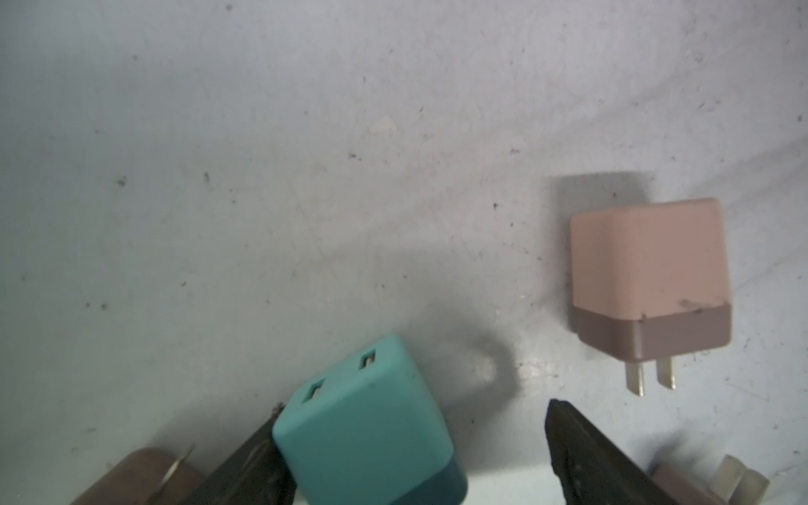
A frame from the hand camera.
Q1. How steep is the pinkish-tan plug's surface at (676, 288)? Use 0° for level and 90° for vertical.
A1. 5 degrees

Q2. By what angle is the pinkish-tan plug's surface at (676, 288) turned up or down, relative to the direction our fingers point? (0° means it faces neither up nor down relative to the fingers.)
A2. 26 degrees up

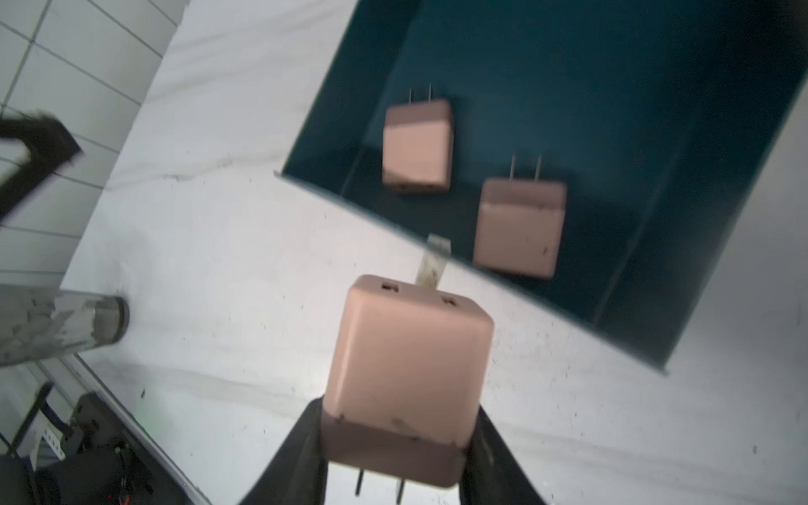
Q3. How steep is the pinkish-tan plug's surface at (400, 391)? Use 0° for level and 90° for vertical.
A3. 15 degrees

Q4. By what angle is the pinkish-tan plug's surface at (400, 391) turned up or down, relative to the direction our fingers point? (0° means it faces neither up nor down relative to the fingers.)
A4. 32 degrees up

